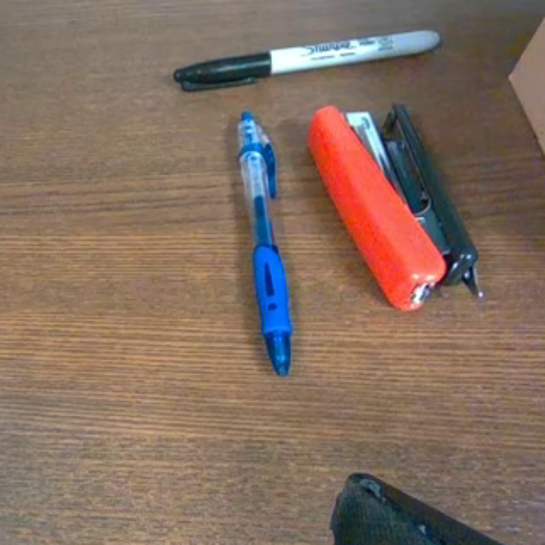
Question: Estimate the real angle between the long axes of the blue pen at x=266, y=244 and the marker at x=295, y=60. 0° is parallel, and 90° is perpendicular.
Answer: 82°.

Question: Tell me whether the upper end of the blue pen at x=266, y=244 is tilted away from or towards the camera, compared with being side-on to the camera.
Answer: Away.

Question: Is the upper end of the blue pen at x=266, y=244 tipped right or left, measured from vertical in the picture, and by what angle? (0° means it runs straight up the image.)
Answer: 7° left.

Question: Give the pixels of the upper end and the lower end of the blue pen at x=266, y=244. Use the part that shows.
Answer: x=250, y=110 and x=281, y=376

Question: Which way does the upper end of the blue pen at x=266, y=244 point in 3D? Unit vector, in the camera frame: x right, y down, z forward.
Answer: (-0.10, -0.80, 0.59)

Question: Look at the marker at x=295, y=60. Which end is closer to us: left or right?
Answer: Left.

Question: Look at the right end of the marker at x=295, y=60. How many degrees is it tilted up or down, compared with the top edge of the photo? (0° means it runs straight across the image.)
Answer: 10° up.

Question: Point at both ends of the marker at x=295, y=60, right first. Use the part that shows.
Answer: x=439, y=36 and x=174, y=80

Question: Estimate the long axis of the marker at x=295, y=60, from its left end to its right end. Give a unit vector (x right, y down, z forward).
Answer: (0.96, -0.12, 0.23)

